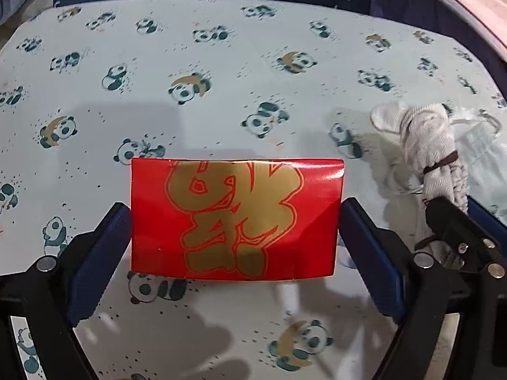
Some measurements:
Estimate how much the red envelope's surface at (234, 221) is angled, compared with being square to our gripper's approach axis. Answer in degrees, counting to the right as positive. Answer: -4
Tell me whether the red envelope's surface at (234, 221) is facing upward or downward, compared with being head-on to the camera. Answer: down
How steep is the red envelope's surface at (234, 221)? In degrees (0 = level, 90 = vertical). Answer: 31°
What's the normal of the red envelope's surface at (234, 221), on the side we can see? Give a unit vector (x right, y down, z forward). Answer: [0.02, 0.10, -0.99]
